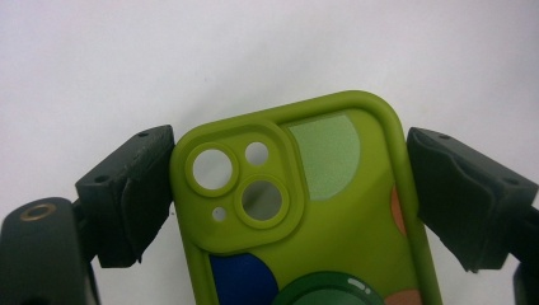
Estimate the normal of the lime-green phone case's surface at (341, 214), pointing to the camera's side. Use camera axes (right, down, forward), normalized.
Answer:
x=-0.01, y=-0.02, z=-1.00
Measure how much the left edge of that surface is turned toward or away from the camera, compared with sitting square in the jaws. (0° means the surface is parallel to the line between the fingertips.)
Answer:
Away by 1 degree.
